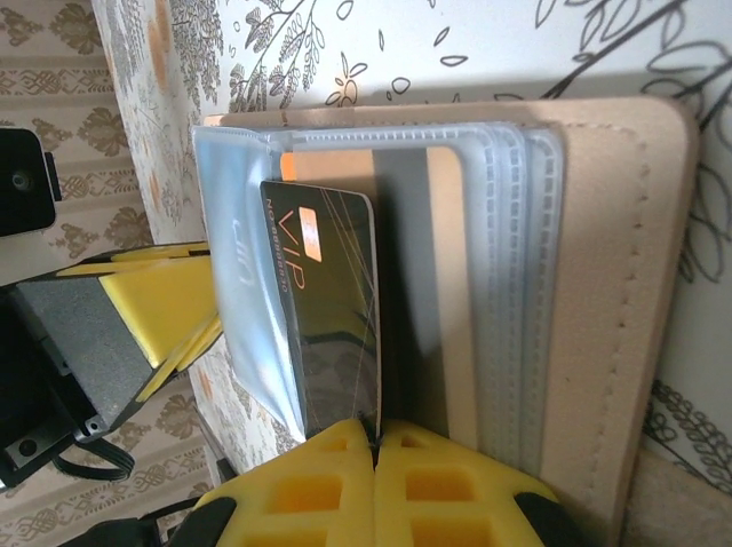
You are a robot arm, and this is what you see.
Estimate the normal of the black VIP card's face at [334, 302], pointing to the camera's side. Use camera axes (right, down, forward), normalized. (-0.83, 0.23, -0.52)
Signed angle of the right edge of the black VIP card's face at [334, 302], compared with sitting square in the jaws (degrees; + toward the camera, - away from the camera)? 56
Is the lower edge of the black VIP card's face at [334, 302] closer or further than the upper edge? further
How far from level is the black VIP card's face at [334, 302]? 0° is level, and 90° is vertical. 3°
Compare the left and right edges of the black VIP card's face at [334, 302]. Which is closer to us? right
